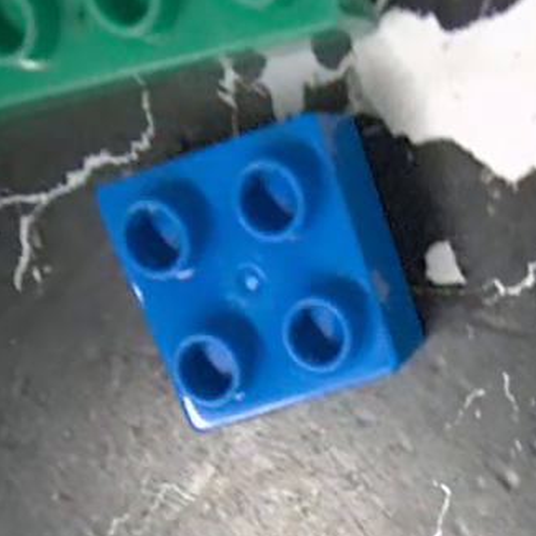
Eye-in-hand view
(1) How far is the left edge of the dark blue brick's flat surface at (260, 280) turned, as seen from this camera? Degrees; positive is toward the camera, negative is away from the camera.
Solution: -18
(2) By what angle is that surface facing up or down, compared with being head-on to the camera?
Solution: Down by 7 deg.
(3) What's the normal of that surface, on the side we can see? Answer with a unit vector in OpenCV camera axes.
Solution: [-0.30, 0.11, -0.95]
